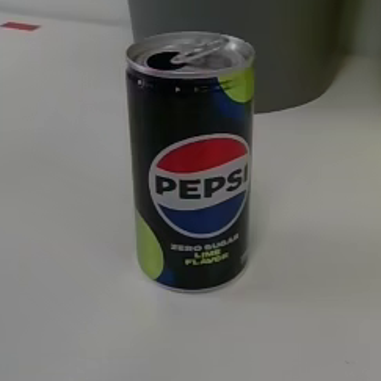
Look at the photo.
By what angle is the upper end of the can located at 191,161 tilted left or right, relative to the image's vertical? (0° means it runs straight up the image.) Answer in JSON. {"direction": "left", "degrees": 1}
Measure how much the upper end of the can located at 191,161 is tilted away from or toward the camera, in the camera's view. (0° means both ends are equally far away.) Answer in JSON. {"direction": "toward", "degrees": 29}
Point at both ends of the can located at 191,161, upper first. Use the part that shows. 188,34 and 193,290
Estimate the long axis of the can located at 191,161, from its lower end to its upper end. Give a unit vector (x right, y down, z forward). [-0.02, -0.87, -0.50]
